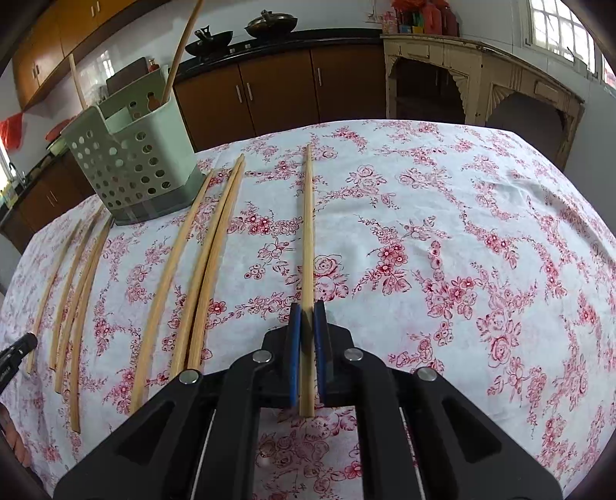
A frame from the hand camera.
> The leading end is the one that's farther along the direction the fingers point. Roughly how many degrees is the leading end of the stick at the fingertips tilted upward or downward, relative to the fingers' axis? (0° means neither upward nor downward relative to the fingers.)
35° up
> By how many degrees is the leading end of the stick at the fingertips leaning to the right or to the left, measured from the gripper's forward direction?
0°
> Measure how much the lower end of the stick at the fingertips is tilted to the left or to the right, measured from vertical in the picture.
0°
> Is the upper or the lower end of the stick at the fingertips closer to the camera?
lower
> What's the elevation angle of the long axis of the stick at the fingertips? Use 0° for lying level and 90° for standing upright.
0°
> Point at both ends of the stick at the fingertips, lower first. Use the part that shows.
(307, 416) and (308, 144)
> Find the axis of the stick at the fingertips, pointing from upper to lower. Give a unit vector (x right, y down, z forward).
[0.00, 0.76, -0.65]
